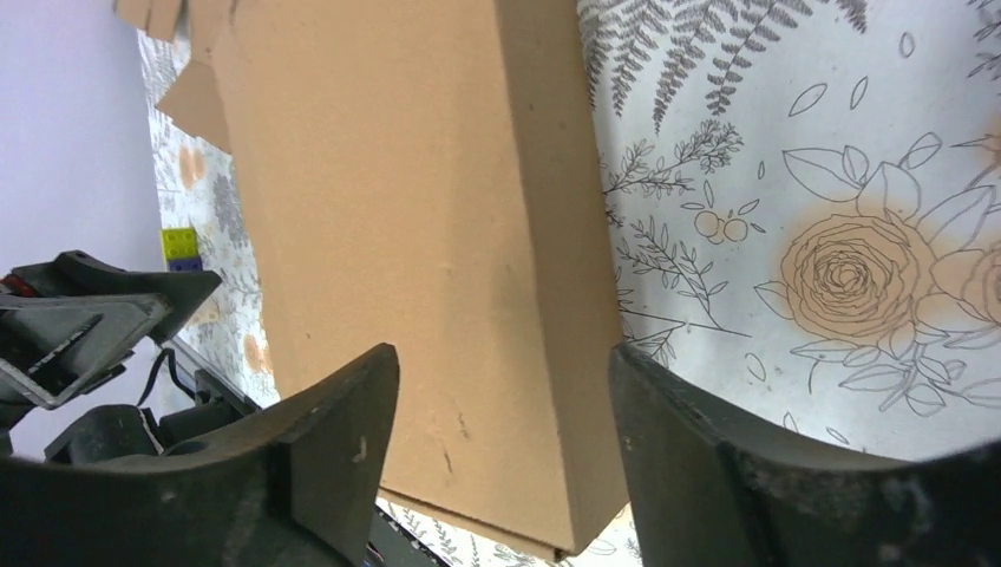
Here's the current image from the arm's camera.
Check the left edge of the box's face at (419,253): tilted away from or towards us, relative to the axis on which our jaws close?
Away from us

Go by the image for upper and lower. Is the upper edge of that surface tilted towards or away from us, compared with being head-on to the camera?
Towards us

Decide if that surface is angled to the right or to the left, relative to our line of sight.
To the left

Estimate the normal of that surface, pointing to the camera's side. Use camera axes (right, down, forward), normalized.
[-0.67, 0.15, -0.73]

